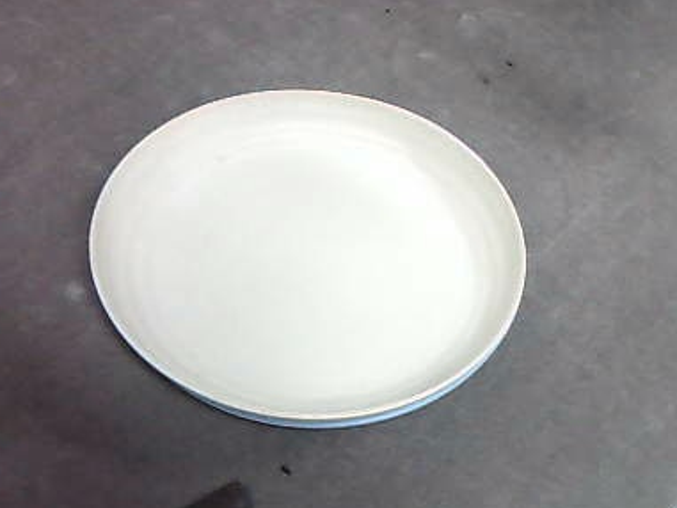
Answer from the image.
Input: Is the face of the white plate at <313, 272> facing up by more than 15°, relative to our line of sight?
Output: Yes
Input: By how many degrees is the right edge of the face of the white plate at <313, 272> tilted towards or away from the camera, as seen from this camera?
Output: Towards by 3°
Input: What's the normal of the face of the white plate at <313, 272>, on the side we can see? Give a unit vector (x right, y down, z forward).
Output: x=-0.02, y=-0.52, z=-0.85
